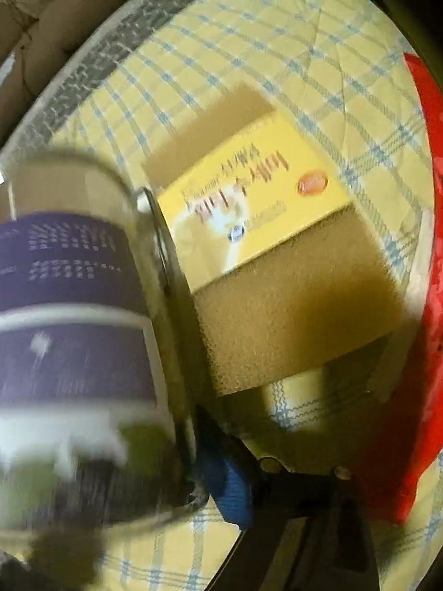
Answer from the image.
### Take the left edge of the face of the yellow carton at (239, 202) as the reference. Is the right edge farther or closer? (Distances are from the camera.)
closer

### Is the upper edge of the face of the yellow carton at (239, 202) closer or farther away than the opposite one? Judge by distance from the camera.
farther away

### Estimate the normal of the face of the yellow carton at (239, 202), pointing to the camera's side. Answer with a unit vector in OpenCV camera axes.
[-0.42, -0.18, -0.89]

